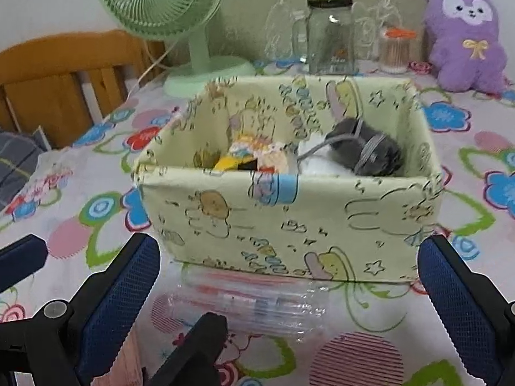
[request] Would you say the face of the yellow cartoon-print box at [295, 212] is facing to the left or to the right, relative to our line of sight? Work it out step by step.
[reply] Normal (right, down, forward): (-0.22, 0.66, -0.72)
Result: Left.
